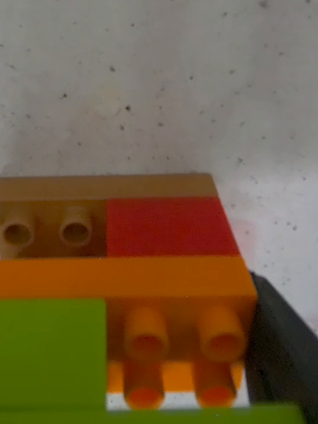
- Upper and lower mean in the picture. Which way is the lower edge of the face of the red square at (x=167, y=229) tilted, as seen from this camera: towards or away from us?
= Towards.
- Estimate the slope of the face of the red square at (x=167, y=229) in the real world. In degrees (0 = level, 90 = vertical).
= 82°.
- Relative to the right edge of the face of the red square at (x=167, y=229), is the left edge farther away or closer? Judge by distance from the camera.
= Closer.
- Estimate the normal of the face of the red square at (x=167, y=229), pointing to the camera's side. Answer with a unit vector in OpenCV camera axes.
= x=0.12, y=-0.65, z=-0.75
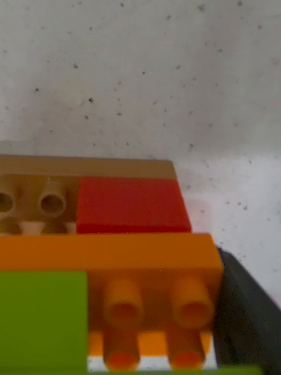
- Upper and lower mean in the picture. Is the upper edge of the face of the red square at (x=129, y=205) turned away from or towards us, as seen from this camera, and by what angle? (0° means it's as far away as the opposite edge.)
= 48° away.
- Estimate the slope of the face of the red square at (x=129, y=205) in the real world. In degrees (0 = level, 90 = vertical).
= 88°.
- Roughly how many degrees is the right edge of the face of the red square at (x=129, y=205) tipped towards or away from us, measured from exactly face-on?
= 6° away.
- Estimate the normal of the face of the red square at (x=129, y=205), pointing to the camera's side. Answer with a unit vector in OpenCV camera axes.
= x=0.09, y=-0.77, z=-0.63
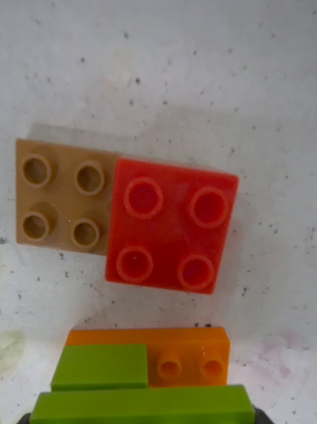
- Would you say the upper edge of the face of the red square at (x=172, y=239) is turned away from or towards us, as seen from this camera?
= Towards.
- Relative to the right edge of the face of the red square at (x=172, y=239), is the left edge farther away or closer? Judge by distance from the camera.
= Closer.
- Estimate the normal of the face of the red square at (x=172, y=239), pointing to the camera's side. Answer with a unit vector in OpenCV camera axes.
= x=0.15, y=0.17, z=-0.98
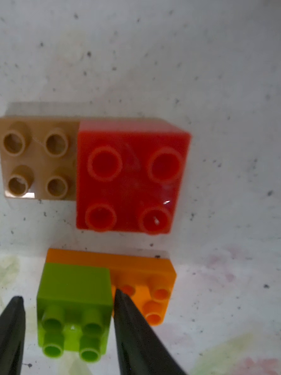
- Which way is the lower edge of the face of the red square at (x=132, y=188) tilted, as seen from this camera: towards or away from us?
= Away.
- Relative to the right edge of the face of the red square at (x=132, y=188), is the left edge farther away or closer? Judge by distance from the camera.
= Closer.
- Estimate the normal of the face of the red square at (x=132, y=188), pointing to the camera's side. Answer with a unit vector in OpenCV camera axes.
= x=0.19, y=0.34, z=-0.92
